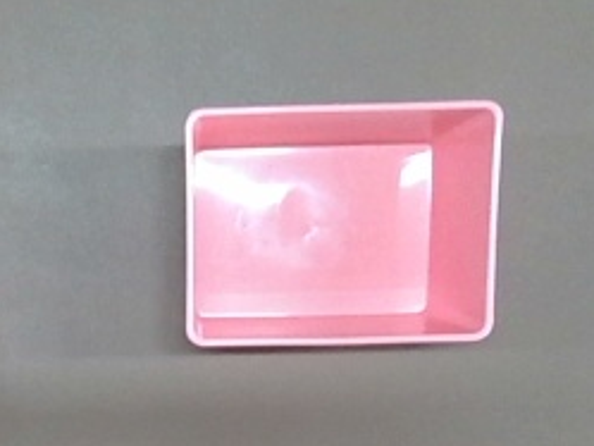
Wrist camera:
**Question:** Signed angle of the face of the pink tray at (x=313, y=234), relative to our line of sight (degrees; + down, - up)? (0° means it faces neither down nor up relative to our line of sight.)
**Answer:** -2

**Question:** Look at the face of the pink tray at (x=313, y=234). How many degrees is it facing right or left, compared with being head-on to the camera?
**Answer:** right by 12°

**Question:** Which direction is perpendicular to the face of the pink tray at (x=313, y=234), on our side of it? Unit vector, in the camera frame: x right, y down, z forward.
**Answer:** [0.20, -0.05, -0.98]

